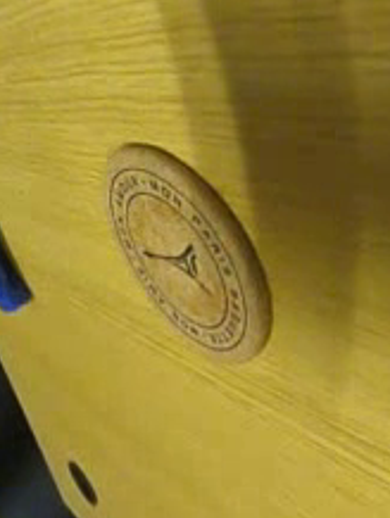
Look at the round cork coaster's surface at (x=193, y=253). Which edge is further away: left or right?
Left.
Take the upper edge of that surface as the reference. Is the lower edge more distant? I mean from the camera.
Yes.
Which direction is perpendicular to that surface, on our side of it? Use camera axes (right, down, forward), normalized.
[-0.72, 0.52, -0.46]
